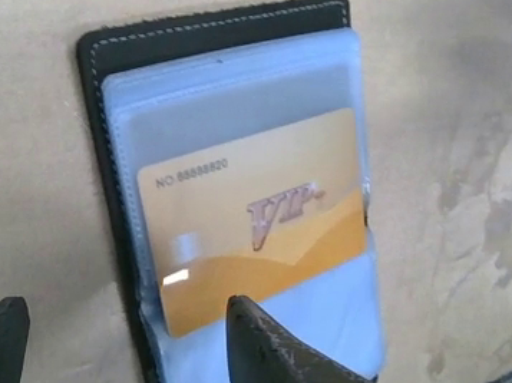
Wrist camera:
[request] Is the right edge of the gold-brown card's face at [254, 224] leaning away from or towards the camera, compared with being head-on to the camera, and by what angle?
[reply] Away from the camera by 40°.
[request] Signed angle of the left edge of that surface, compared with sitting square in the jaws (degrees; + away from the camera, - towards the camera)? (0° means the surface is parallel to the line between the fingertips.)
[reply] -28
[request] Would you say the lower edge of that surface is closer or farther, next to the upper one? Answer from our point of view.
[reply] Farther.
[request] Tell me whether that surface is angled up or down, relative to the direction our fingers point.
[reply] Up.
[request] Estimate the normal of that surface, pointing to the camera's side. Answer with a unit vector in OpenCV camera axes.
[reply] (0.63, 0.13, -0.77)
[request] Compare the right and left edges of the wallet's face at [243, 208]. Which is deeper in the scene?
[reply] The right edge.
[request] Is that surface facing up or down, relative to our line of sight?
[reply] Down.
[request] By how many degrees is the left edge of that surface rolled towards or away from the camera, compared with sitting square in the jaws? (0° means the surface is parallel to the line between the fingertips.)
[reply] Towards the camera by 28°.
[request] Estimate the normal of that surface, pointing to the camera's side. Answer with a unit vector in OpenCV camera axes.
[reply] (0.63, 0.14, -0.77)
